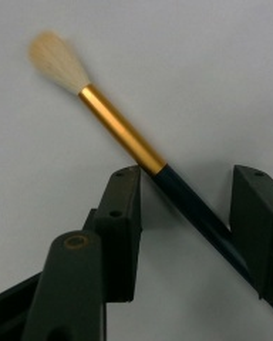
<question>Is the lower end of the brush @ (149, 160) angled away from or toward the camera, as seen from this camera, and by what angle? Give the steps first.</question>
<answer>Ends: lower (256, 277); upper (36, 37)
Axis, upper to lower (right, down, forward): [0.68, 0.73, 0.06]
Result: 4° away</answer>
